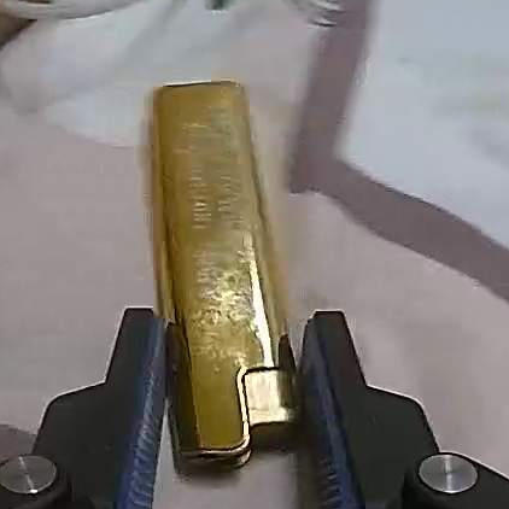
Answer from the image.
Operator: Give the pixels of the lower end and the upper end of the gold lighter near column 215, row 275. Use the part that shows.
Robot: column 241, row 465 and column 191, row 83
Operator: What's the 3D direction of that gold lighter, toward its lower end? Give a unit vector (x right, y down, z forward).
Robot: (0.14, 0.87, -0.48)
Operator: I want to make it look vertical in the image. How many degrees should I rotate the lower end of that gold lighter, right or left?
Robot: Turn it left by 7 deg.
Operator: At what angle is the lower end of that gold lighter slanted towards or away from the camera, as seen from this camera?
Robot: Towards the camera by 29 deg.
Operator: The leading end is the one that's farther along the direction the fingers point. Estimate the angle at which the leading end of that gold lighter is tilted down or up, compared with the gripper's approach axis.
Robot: Up by 38 deg.
